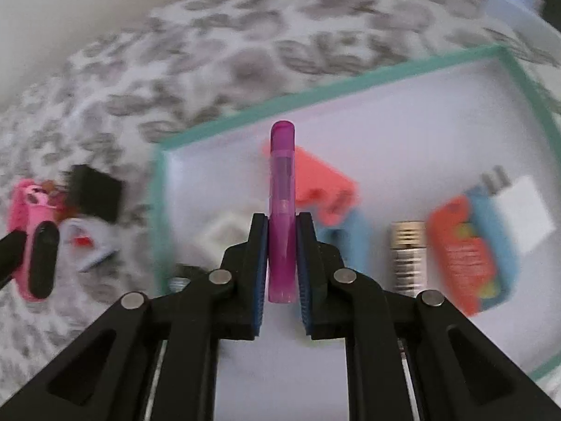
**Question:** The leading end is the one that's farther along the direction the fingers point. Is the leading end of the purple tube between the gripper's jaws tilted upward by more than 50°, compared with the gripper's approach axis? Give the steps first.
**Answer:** Ends: upper 283,120; lower 282,302
Axis, lower to upper (right, down, forward): [0.01, -0.92, 0.38]
Fingers: [-0.01, -0.46, 0.89]
Result: No.

